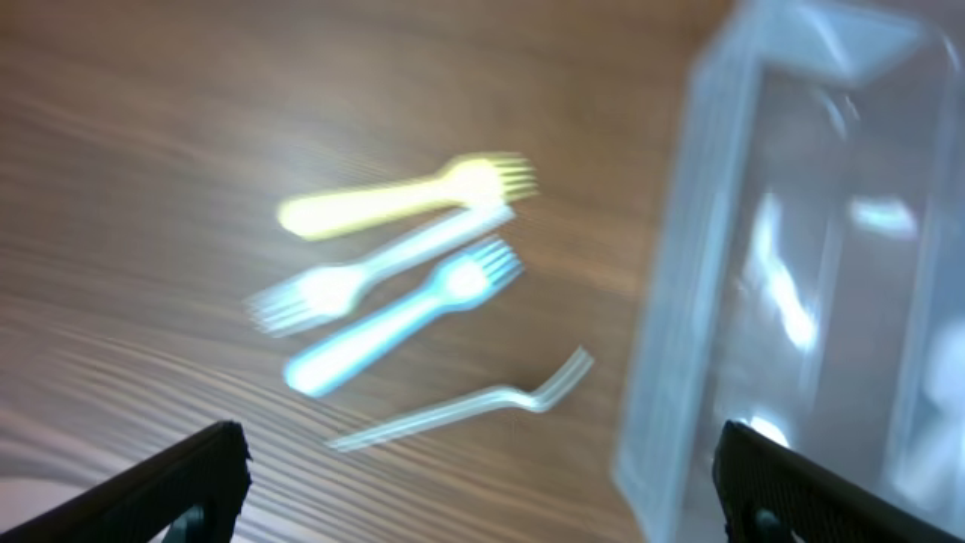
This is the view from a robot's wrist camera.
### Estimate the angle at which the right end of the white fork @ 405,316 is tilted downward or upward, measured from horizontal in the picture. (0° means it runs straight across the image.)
upward by 32 deg

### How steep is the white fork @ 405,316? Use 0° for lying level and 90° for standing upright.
1 deg

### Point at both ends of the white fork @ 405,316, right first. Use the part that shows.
511,248 and 291,389

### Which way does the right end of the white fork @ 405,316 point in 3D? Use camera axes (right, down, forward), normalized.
[0.84, -0.54, 0.03]

